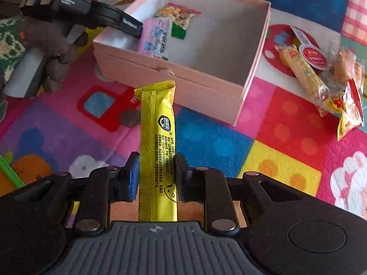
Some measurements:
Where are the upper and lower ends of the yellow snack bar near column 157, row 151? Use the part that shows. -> column 155, row 80 and column 158, row 221
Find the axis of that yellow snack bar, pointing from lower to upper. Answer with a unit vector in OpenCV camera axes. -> [-0.06, -0.95, 0.31]
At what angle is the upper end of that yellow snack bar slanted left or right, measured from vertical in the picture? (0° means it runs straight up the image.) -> 1 degree left
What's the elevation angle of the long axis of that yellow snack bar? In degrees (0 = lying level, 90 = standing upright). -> 7 degrees
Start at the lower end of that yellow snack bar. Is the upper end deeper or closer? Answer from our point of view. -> Deeper
